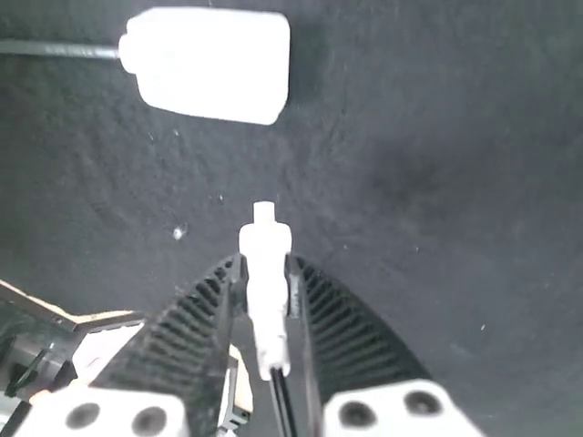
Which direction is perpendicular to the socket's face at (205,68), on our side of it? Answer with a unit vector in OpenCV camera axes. (-0.10, 0.59, -0.80)
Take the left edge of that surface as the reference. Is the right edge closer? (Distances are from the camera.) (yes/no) yes
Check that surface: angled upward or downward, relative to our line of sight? down
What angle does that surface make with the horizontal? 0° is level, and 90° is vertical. 2 deg
